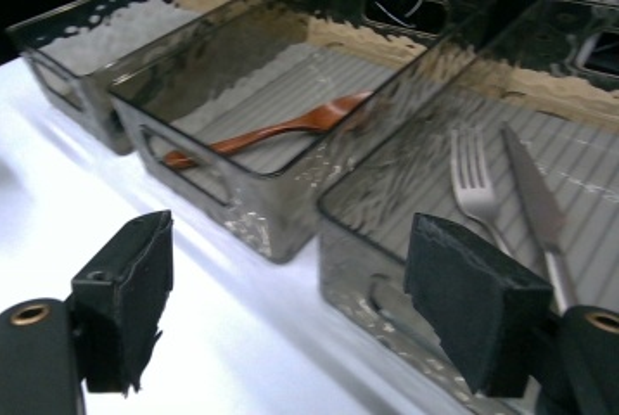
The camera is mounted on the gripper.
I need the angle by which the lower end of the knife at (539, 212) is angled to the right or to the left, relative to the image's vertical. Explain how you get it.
Ends: lower (573, 311); upper (508, 122)
Result: to the right by 19 deg
